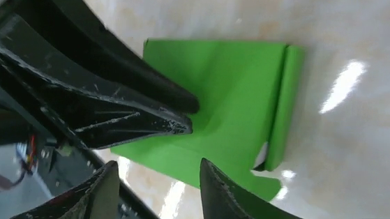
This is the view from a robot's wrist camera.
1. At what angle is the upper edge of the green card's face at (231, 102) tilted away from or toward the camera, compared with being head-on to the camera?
Away from the camera by 4°.
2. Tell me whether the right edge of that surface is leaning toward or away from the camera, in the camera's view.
Toward the camera.
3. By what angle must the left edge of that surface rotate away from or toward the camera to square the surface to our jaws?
Turn it toward the camera by 40°.
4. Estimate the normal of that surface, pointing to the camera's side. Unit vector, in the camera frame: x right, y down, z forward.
x=-0.56, y=-0.04, z=-0.83
